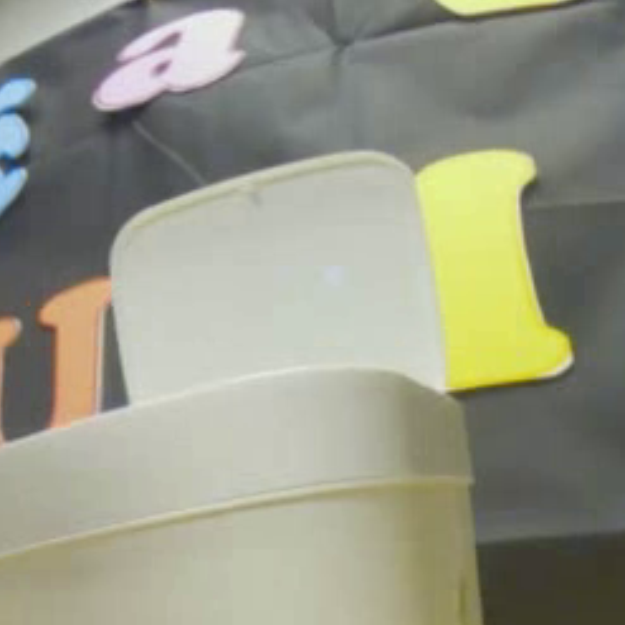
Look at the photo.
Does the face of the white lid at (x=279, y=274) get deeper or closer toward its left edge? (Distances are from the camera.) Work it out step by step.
Normal (right, down, forward): [-0.37, -0.22, -0.90]
Result: deeper
